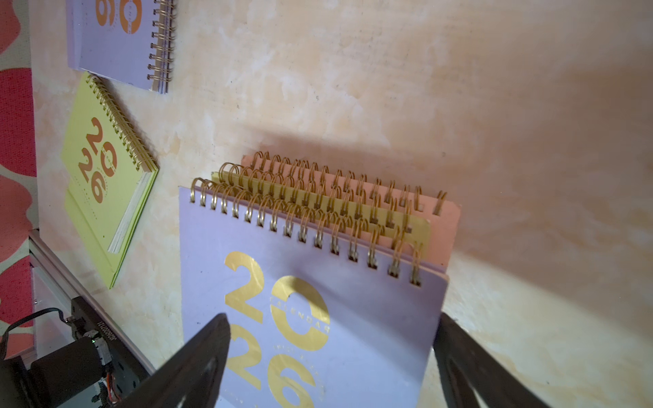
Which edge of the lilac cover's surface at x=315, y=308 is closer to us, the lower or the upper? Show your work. Normal (right, down, forward): [-0.44, 0.18, -0.88]
Result: Upper.
